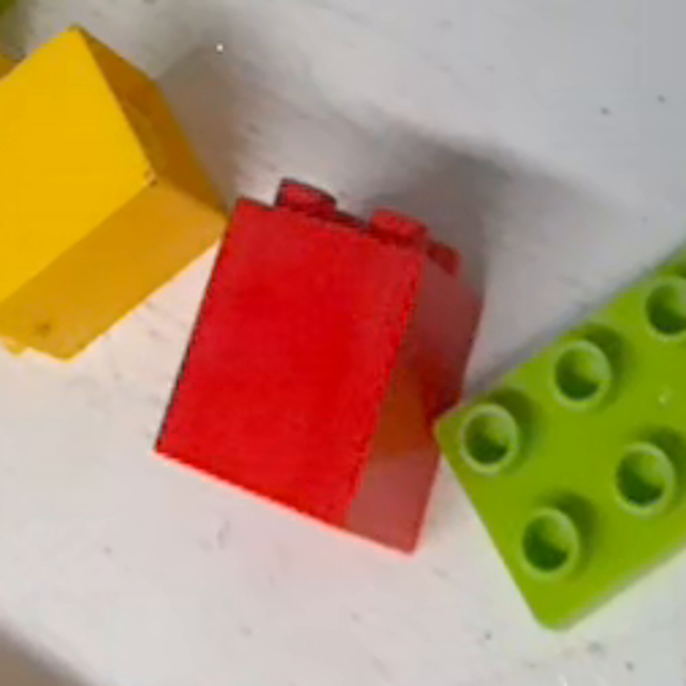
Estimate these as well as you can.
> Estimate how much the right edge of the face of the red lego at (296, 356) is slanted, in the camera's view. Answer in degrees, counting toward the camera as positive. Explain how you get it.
Normal (right, down, forward): (-0.33, -0.17, -0.93)
Result: 21
